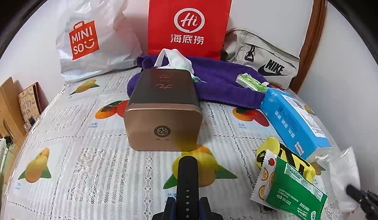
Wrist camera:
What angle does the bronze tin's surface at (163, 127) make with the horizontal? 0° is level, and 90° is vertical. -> 87°
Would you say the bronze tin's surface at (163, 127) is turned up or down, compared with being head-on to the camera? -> down
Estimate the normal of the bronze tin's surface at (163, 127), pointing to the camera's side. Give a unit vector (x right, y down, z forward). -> x=0.11, y=0.54, z=-0.84
